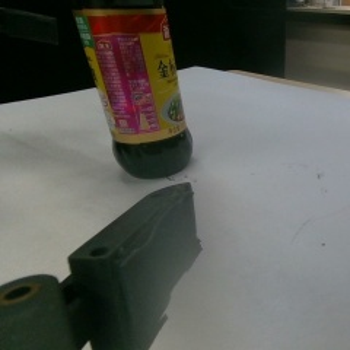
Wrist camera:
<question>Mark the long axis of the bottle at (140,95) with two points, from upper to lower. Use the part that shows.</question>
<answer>(116,0) and (160,177)</answer>
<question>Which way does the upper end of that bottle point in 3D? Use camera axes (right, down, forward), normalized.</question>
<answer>[-0.19, -0.90, -0.40]</answer>
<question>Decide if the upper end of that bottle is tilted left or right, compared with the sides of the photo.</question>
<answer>left</answer>
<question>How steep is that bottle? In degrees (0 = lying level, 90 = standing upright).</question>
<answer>87 degrees</answer>
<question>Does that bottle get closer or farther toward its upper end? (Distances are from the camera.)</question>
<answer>closer</answer>
